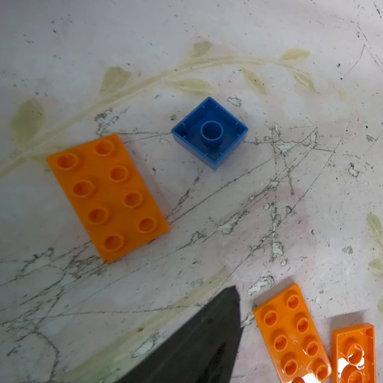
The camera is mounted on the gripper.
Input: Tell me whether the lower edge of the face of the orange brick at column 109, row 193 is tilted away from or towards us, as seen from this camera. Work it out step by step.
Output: Normal (right, down, forward): x=-0.05, y=-0.18, z=-0.98
Result: towards
